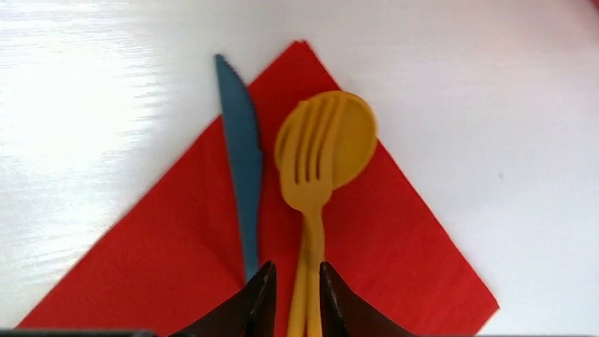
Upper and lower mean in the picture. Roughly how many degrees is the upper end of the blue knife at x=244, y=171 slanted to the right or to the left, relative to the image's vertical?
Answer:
5° left
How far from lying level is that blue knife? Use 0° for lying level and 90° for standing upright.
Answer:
1°
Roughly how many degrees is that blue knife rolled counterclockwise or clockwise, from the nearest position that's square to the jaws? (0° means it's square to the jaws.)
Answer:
2° CCW
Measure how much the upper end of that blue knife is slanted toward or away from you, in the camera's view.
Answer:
14° toward
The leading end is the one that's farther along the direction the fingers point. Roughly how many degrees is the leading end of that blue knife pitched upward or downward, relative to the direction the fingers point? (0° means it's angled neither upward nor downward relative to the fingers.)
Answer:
62° up
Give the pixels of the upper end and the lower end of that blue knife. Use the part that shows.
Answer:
x=234, y=54 and x=253, y=279
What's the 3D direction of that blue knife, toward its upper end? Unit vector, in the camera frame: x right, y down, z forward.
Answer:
x=-0.03, y=-0.97, z=-0.22
